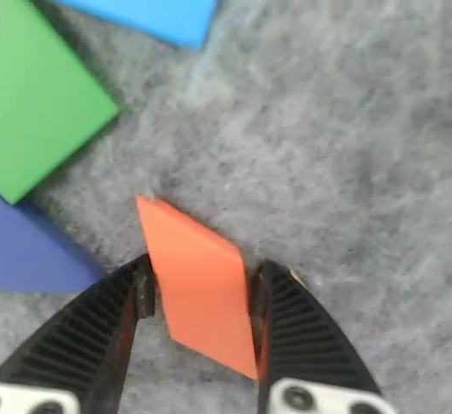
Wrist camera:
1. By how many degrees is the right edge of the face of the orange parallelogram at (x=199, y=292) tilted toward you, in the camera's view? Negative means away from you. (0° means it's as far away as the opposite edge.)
0
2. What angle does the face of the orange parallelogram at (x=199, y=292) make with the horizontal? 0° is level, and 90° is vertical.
7 degrees.
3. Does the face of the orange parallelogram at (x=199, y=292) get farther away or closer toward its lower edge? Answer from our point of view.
Farther away.
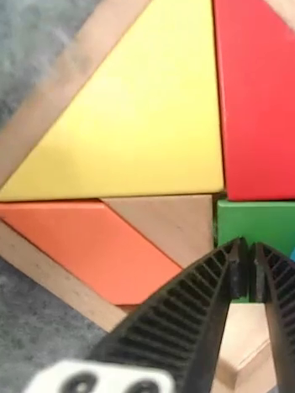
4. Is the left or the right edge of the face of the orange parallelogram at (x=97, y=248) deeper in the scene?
Left.
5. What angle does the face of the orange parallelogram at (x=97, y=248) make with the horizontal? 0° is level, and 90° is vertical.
2 degrees.
